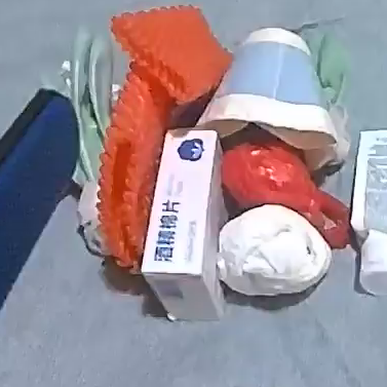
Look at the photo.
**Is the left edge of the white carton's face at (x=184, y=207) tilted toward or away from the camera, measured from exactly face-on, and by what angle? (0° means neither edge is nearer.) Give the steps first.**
Normal (right, down, forward): (-0.16, -0.60, -0.78)
Result: 12° away from the camera

